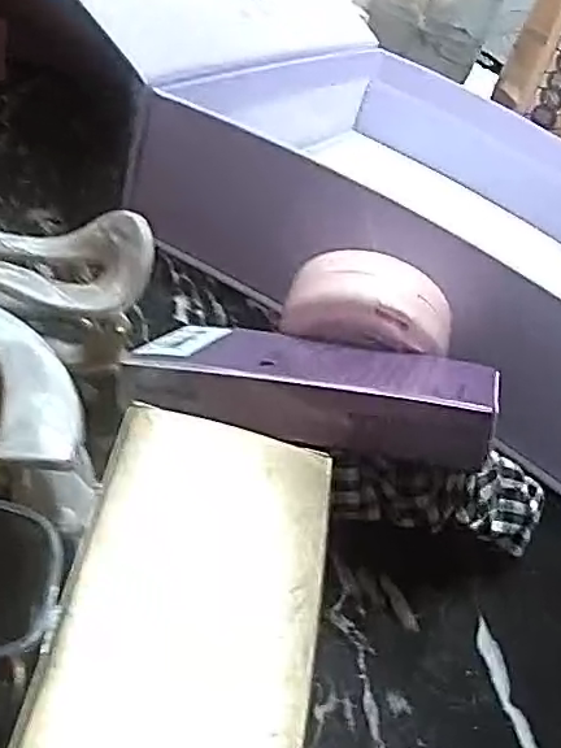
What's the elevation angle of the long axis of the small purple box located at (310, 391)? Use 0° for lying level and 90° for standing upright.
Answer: 19°.
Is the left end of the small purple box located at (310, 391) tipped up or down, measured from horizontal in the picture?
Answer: Up.
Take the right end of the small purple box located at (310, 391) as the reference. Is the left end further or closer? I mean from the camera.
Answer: Further.
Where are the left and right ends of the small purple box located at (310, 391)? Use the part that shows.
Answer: (124, 360) and (494, 429)
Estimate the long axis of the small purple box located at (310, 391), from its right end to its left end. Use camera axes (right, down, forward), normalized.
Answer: x=-0.94, y=-0.15, z=0.29
